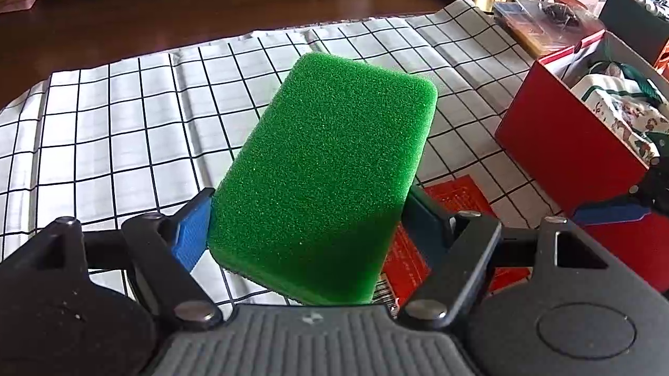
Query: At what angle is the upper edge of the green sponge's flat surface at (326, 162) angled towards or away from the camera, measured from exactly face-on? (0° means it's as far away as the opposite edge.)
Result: Away by 29 degrees.
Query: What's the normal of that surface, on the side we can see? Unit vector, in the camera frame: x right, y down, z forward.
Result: x=-0.01, y=-0.43, z=-0.90
